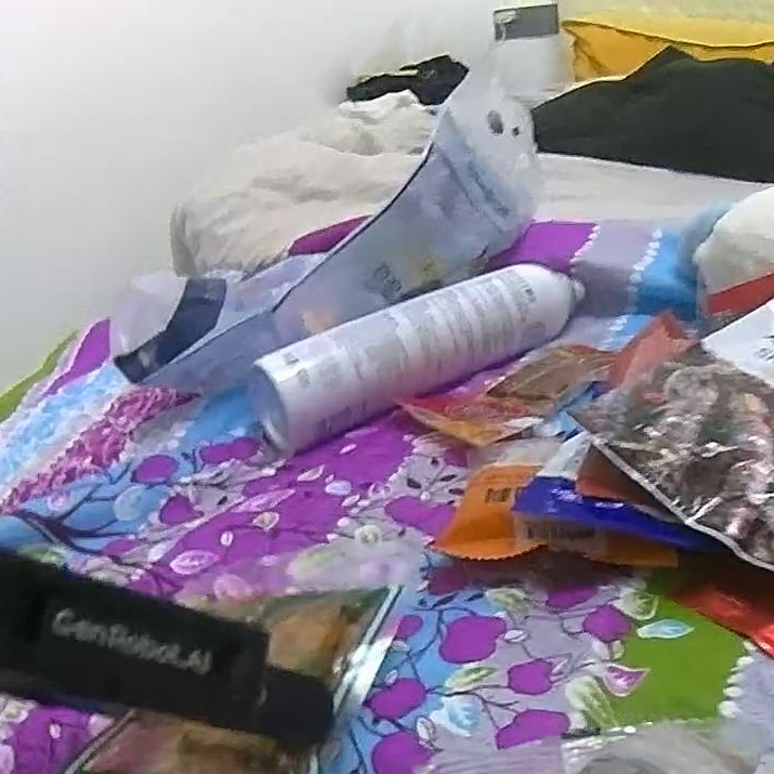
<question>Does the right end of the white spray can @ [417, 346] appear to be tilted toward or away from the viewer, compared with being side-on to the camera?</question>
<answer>away</answer>
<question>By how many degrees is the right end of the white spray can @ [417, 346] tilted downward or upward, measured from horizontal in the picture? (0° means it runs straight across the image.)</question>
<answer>23° up</answer>
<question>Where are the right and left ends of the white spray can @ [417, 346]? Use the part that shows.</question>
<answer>[580, 283] and [259, 421]</answer>
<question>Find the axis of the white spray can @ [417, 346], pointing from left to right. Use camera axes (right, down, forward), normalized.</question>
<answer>(0.82, -0.37, 0.43)</answer>
